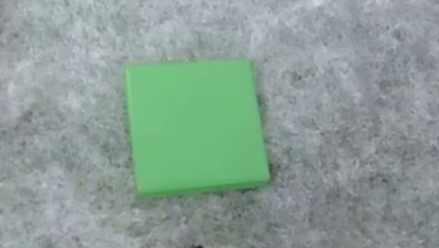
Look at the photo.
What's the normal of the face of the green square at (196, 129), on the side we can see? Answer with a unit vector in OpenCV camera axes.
x=0.14, y=-0.32, z=-0.94

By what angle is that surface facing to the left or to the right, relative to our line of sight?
6° to the right

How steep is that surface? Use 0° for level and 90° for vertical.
1°

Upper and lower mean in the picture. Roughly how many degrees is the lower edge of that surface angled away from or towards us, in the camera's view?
18° towards us

